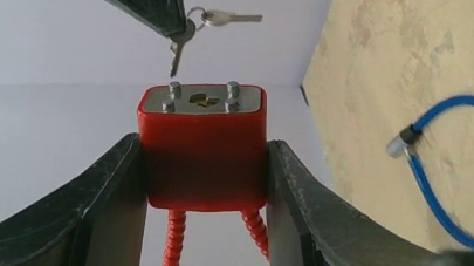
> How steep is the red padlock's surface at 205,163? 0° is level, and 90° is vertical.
77 degrees.
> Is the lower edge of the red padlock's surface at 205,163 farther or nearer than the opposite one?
Farther.
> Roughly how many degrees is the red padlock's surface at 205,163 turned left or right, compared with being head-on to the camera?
Left by 6 degrees.
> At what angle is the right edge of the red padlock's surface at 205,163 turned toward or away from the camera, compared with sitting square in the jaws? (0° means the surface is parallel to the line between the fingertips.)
Toward the camera by 3 degrees.
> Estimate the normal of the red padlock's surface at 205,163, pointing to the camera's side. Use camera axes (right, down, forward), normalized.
(-0.04, 0.40, -0.92)
